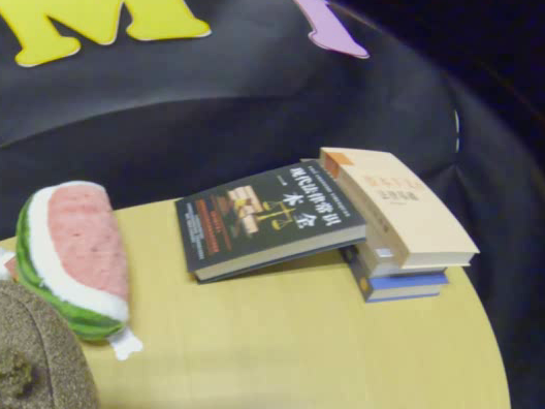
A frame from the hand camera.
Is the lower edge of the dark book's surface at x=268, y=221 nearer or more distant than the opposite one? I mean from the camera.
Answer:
nearer
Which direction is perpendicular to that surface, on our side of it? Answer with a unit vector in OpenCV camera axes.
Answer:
x=-0.23, y=-0.69, z=-0.69
